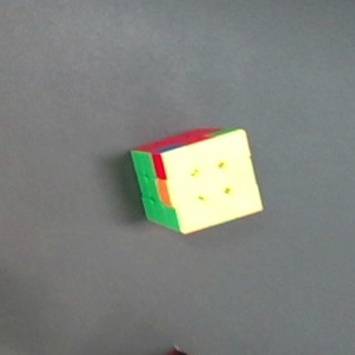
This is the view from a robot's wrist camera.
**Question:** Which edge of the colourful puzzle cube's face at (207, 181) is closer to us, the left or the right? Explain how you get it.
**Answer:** Normal (right, down, forward): x=0.42, y=0.06, z=-0.90
Result: Left.

